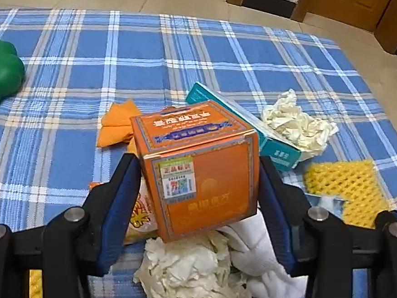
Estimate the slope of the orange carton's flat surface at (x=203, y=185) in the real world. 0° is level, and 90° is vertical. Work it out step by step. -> Normal (right, down, forward): [0.27, 0.39, -0.88]
Up: [0.19, -0.56, -0.81]
Result: 57 degrees
